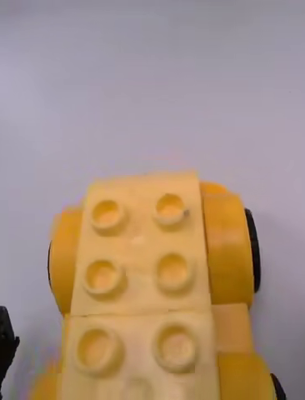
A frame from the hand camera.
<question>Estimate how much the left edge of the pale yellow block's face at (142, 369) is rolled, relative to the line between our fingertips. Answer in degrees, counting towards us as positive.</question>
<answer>-4</answer>
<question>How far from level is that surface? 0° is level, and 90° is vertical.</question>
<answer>4 degrees</answer>
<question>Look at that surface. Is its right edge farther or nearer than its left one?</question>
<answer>nearer</answer>
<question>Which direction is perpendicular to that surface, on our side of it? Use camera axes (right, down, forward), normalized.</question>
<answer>x=-0.12, y=-0.51, z=-0.85</answer>
